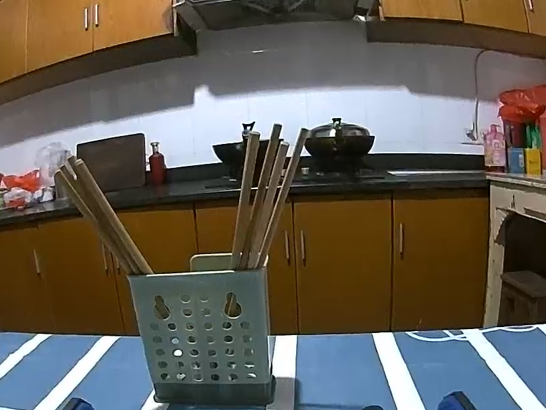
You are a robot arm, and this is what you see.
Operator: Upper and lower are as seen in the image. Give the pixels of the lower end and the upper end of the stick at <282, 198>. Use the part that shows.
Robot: <258, 268> and <305, 129>
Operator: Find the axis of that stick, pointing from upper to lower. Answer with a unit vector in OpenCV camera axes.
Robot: [-0.31, 0.94, 0.15]
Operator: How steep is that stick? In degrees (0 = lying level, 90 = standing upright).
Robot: 68°
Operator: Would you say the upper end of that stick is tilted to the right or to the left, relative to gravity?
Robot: to the right
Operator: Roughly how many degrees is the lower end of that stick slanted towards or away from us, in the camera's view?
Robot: 8° away from us
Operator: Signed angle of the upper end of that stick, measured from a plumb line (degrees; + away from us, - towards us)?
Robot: -3
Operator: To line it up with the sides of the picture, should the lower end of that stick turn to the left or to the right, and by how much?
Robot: turn it 19° to the right
